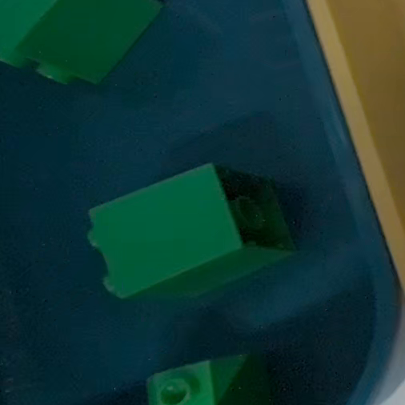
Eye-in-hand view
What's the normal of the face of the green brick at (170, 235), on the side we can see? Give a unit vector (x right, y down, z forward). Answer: [-0.54, -0.12, -0.83]
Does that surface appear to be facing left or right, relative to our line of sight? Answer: left
